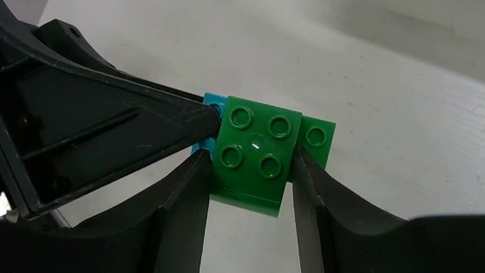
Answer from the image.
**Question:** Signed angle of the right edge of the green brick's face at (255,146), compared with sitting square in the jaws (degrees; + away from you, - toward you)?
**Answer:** -1

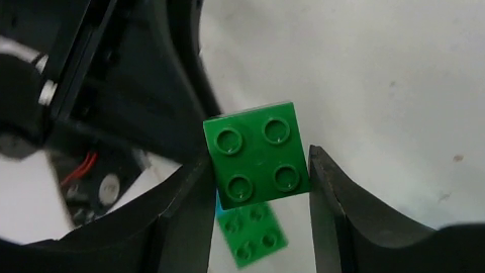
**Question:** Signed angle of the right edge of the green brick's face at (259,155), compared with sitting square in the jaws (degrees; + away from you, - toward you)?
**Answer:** 6

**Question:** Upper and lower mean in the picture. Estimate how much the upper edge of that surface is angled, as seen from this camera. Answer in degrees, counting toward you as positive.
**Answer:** 7

